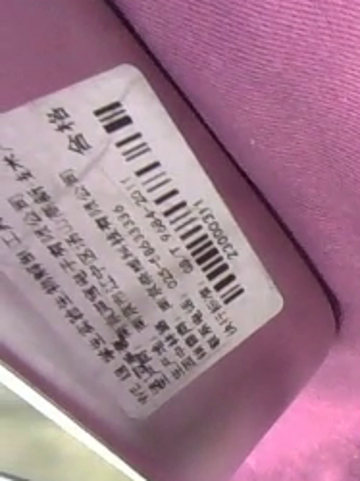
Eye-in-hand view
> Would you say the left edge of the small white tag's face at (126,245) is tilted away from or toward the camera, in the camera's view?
Toward.
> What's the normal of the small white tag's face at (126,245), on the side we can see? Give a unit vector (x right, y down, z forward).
x=0.48, y=-0.01, z=-0.88
